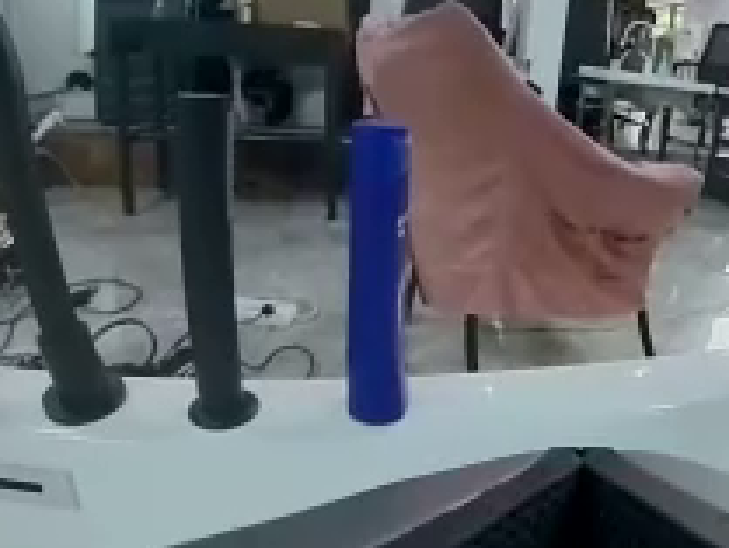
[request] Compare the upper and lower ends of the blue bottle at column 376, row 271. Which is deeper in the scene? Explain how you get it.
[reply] Ends: upper column 381, row 123; lower column 378, row 424
Axis, lower to upper (right, down, forward): (0.00, -0.92, -0.38)
Result: Lower.
